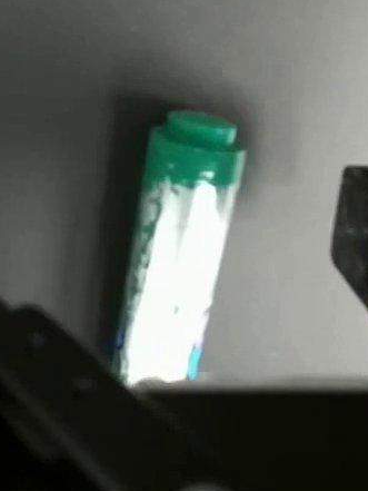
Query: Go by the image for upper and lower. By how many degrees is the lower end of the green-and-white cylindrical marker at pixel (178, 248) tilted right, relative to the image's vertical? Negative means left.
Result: -11
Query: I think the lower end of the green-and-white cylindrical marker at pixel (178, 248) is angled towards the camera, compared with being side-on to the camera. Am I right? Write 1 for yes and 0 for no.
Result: 0
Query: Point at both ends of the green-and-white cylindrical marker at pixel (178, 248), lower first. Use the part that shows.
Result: (150, 389) and (204, 112)
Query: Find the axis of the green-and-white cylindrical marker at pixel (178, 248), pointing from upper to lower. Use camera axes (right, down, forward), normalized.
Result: [-0.19, 0.92, 0.35]
